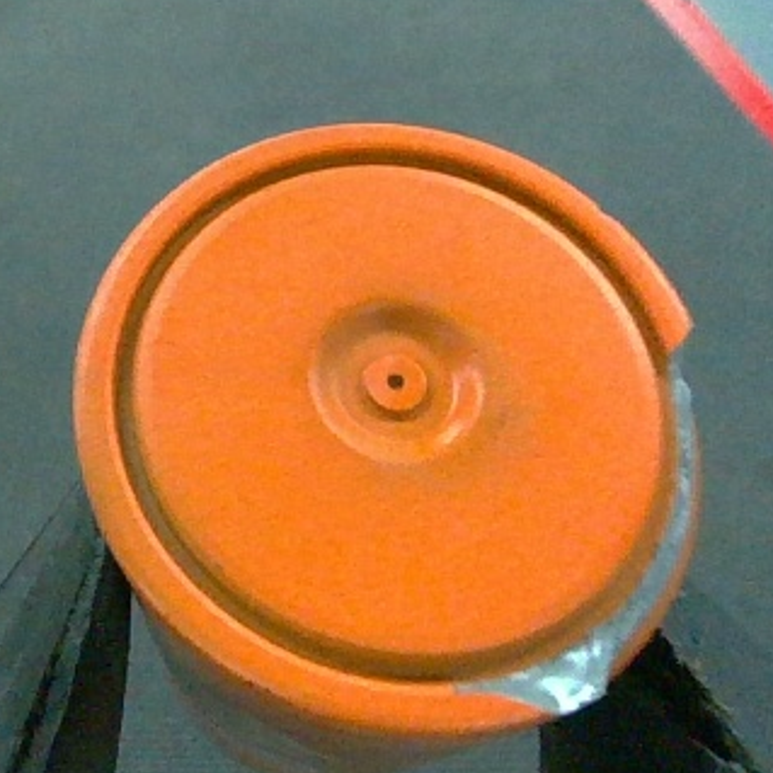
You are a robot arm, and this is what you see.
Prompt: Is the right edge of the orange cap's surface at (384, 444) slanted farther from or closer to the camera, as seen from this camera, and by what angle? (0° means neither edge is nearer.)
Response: 8° farther from the camera

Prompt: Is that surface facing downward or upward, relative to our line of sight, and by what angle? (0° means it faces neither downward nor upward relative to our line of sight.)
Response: 5° upward

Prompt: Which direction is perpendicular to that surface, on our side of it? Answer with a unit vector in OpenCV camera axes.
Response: (0.14, -0.14, -0.98)

